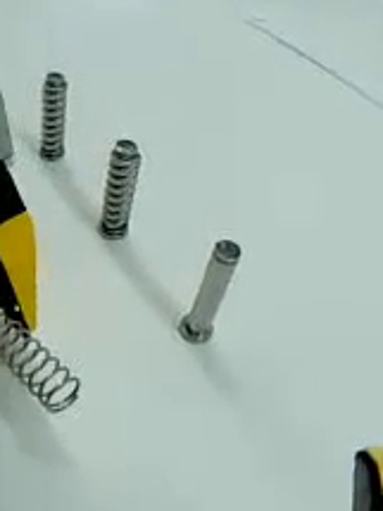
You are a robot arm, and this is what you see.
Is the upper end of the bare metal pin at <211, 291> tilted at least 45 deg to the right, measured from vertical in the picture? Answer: No.
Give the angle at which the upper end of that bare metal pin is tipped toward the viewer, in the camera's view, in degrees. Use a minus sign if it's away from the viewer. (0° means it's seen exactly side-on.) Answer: 49
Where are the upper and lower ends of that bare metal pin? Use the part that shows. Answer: <232, 240> and <189, 341>
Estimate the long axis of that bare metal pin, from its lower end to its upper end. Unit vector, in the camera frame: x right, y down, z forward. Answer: [0.22, -0.66, -0.71]
